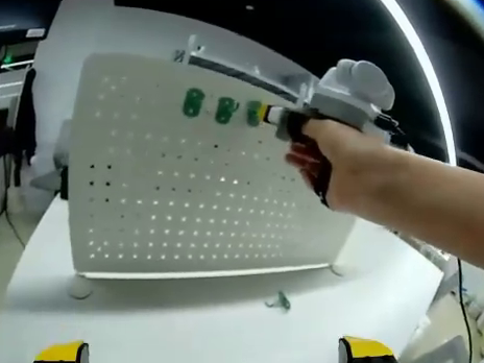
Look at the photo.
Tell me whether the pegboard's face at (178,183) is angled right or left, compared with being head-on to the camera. right
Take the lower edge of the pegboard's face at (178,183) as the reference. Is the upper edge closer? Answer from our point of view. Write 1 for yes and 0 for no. 1
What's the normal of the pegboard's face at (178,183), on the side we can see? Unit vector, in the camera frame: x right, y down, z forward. [0.46, 0.30, -0.84]
